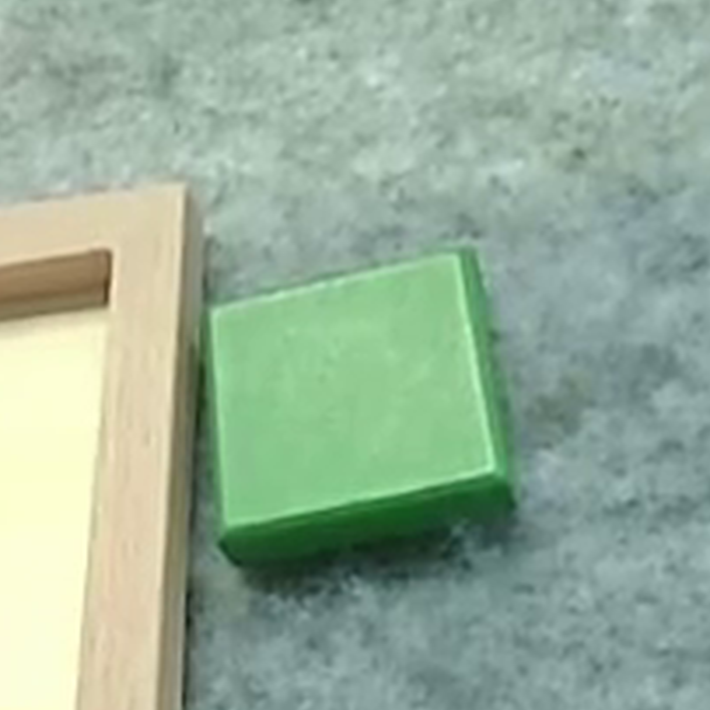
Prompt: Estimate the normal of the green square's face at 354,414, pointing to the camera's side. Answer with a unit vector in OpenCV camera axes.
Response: x=-0.24, y=-0.55, z=-0.80

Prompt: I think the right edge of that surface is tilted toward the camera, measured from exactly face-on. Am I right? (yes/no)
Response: yes

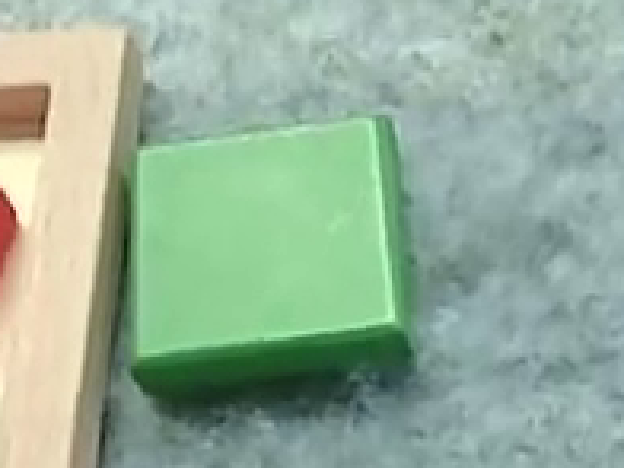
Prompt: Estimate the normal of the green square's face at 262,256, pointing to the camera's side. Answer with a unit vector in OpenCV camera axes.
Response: x=-0.21, y=-0.56, z=-0.80

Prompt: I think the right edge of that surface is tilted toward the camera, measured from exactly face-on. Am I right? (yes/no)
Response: yes

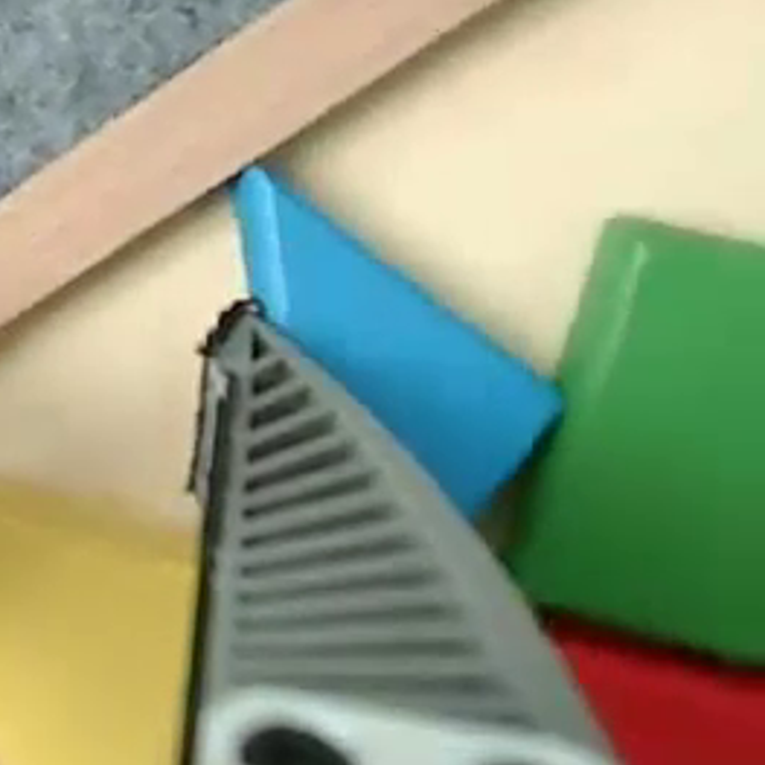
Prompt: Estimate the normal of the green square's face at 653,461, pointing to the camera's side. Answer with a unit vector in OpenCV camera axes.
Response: x=0.09, y=0.30, z=-0.95

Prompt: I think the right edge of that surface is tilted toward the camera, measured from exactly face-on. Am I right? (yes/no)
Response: no

